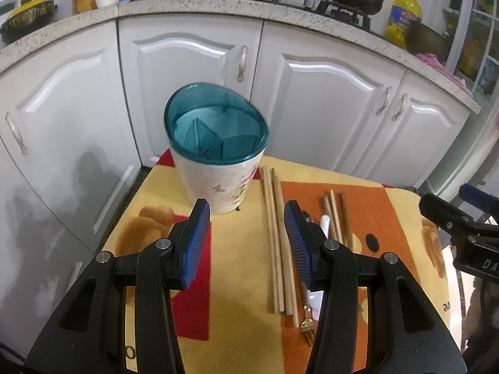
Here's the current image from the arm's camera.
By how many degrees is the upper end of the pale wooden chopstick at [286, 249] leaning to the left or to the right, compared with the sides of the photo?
left by 8 degrees

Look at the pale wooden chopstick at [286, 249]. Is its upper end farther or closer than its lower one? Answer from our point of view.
farther

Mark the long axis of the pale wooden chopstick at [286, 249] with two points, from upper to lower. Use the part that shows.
[273, 168] and [295, 328]

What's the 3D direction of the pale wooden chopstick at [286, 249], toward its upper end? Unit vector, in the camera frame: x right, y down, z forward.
[-0.04, -0.78, 0.62]

